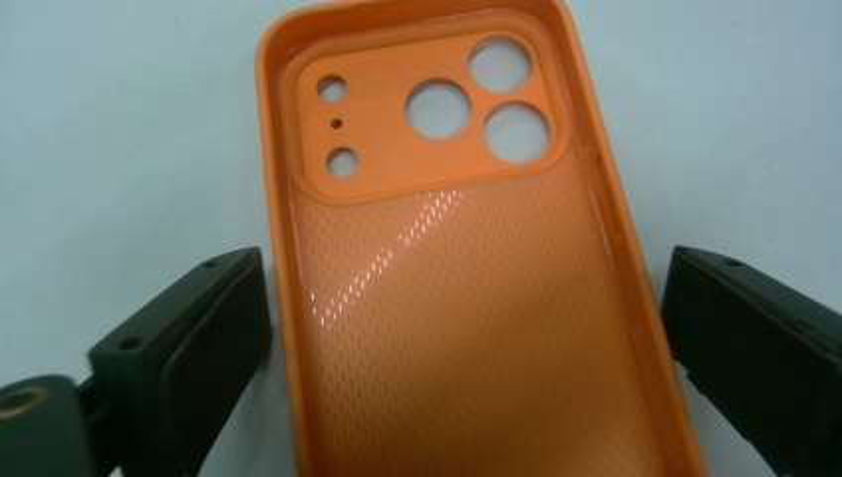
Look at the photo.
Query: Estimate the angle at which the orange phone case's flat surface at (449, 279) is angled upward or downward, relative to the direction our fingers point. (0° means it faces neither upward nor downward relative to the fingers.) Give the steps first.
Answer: Normal (right, down, forward): [0.01, -0.22, -0.98]
Fingers: [0.00, -0.30, 0.95]
Result: 30 degrees upward
